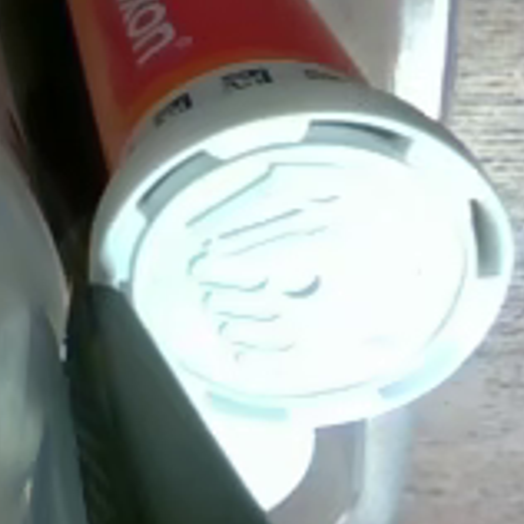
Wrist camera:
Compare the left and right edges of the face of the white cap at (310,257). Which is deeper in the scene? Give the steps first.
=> Normal (right, down, forward): (0.31, 0.56, -0.77)
Result: Right
